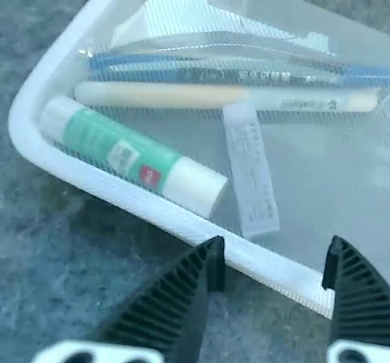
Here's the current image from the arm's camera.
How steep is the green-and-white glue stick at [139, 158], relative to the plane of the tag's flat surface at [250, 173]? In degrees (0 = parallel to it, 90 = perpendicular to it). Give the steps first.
Ends: right [219, 199]; left [43, 109]
Axis, left to right (right, down, forward): [0.89, 0.46, -0.07]
Other normal: [-0.09, -0.28, -0.96]
Result: 8°.
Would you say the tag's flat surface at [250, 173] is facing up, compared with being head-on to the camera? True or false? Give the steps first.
Normal (right, down, forward): [-0.09, -0.28, -0.96]
Result: True.
